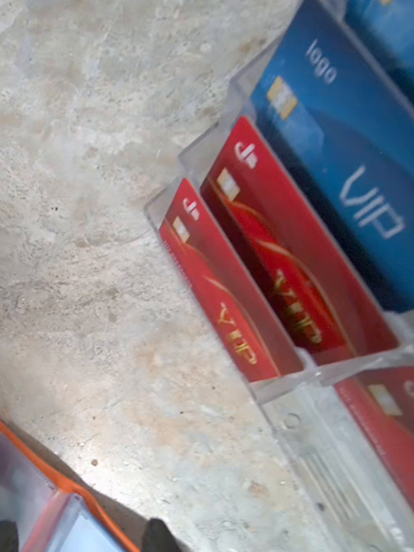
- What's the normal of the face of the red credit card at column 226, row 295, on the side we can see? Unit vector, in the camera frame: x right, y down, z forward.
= [-0.79, 0.43, -0.44]
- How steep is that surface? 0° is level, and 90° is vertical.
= 61°
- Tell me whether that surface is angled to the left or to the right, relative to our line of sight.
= To the left
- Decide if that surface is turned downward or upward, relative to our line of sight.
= Downward
